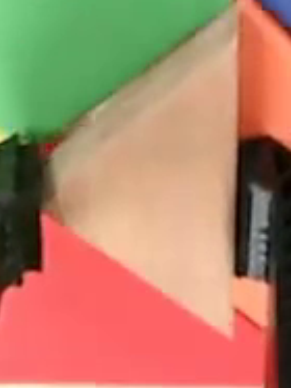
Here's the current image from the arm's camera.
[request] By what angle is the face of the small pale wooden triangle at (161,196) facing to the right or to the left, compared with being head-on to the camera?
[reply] 2° left
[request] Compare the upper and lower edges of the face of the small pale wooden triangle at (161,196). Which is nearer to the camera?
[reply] Upper
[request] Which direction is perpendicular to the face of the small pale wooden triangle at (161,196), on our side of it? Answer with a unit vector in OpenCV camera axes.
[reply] x=-0.04, y=0.68, z=-0.73
